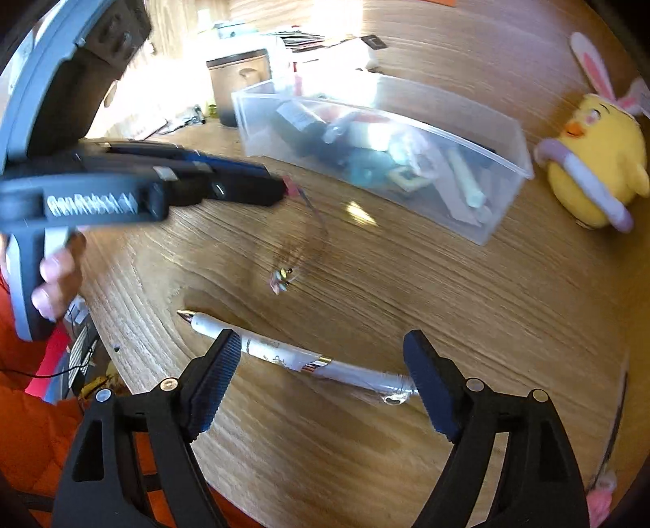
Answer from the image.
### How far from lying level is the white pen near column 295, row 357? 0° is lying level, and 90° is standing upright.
0 deg

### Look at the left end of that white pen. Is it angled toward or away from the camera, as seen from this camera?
away from the camera

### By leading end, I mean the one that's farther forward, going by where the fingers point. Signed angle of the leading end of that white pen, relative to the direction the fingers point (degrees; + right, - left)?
-73

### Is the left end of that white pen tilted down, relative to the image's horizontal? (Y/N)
N

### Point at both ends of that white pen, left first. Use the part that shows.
column 178, row 308 and column 417, row 392

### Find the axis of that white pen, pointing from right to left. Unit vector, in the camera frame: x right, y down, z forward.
x=-0.95, y=-0.24, z=0.22

